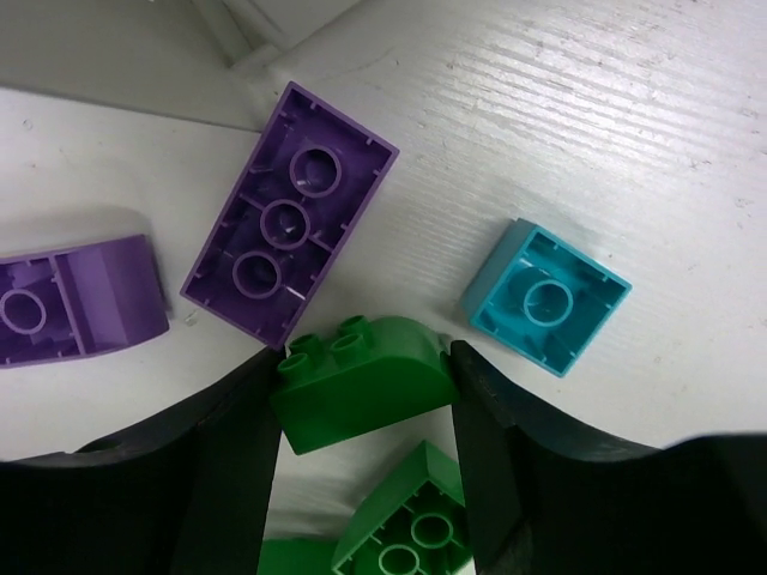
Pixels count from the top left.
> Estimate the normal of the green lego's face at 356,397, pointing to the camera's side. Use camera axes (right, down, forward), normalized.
x=0.04, y=0.36, z=-0.93
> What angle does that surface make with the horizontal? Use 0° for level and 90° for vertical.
8°
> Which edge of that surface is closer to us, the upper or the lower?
upper
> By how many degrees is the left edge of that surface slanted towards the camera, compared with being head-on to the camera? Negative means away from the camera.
0
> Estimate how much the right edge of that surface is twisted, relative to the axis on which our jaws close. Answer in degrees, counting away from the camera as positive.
3
